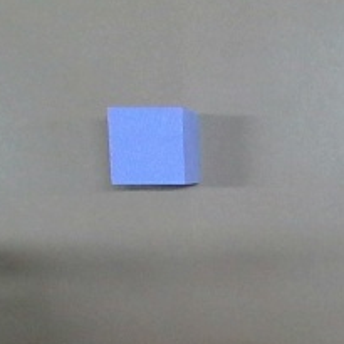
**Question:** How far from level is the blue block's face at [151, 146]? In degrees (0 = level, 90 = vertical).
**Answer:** 2°

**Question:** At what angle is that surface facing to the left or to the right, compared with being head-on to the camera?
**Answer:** 17° to the left

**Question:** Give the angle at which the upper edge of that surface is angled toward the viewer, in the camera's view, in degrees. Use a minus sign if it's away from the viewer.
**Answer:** 1

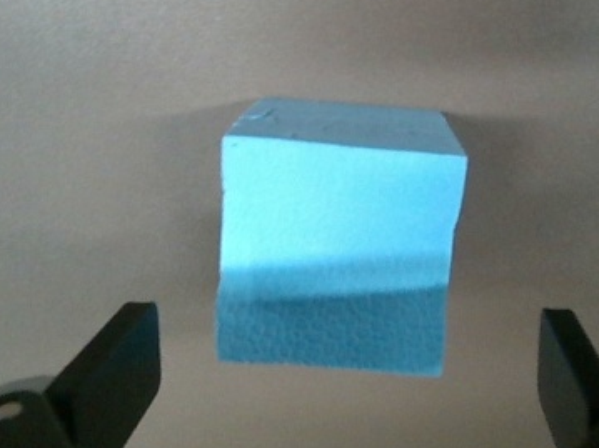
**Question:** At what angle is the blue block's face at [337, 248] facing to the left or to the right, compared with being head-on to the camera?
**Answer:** 0°

